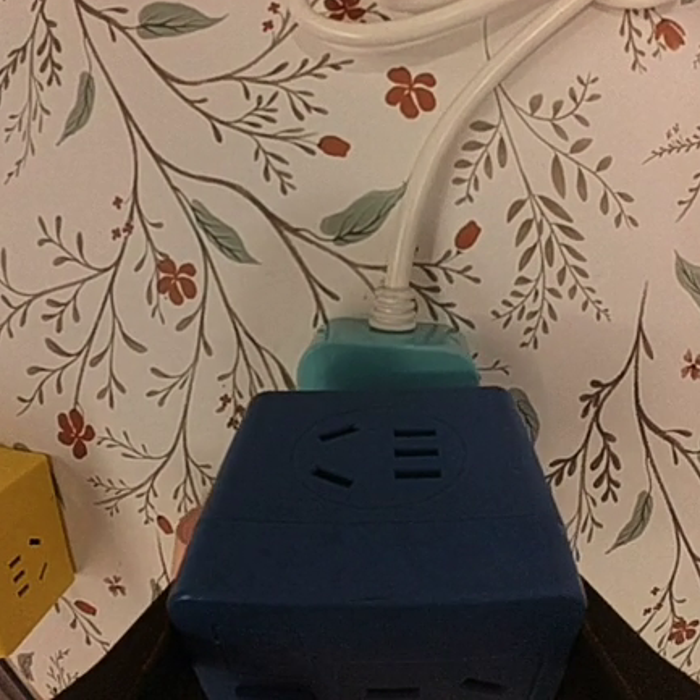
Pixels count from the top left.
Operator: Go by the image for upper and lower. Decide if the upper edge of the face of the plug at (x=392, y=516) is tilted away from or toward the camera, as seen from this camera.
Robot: Away from the camera.
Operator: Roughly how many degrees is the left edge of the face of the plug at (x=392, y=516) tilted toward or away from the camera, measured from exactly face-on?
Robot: 0 degrees.
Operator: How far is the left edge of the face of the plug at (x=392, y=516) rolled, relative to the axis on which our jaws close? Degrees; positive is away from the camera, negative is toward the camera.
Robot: 0
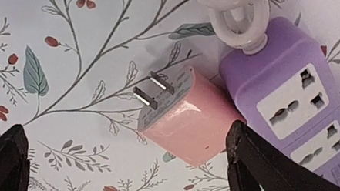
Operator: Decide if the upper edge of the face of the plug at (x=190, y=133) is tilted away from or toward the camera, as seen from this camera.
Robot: Toward the camera.
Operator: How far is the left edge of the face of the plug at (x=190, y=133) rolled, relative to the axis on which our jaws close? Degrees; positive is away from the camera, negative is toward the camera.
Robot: 6
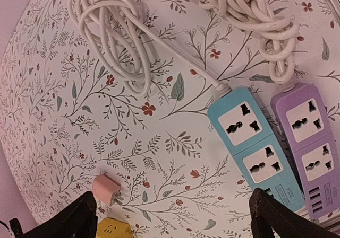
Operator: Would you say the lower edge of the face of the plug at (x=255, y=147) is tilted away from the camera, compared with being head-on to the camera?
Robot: Yes.
